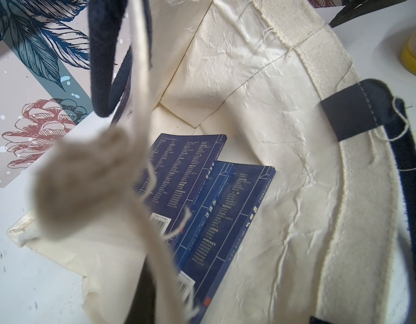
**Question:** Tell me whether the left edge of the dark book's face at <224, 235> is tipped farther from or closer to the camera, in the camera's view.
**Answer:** Farther.

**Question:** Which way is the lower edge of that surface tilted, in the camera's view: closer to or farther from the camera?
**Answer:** Closer.

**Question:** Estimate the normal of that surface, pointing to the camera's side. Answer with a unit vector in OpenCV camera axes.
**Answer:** (-0.39, -0.72, -0.57)

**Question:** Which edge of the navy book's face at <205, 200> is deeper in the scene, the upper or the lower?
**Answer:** Upper.

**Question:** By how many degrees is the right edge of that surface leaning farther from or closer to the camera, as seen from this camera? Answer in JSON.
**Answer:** {"direction": "closer", "degrees": 4}

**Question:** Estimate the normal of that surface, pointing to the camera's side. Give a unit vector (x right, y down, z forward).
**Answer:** (-0.07, -0.67, -0.74)

